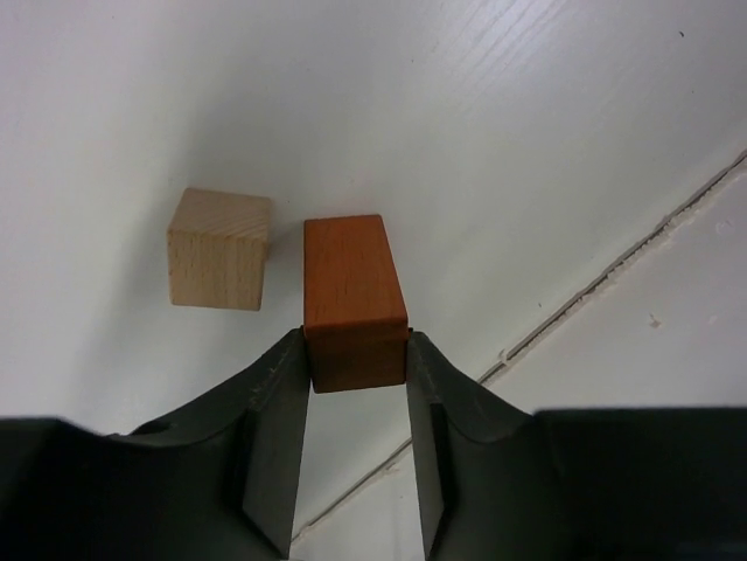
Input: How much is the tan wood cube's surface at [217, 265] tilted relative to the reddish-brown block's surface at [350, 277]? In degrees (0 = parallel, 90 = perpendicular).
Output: 87 deg
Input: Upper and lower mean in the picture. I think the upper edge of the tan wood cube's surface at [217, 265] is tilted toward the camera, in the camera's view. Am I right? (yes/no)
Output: Yes
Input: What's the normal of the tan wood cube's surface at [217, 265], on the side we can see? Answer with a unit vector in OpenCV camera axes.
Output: x=0.11, y=0.59, z=-0.80
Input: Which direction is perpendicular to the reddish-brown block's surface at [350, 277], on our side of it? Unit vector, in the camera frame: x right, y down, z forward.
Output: x=-0.03, y=-0.77, z=-0.64
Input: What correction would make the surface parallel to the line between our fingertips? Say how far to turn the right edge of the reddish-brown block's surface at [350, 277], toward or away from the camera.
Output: Turn it 1 deg away from the camera
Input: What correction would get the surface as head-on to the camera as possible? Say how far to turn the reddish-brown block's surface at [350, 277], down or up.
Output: Turn it 51 deg down
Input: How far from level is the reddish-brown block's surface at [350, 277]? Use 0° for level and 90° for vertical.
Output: 87 deg
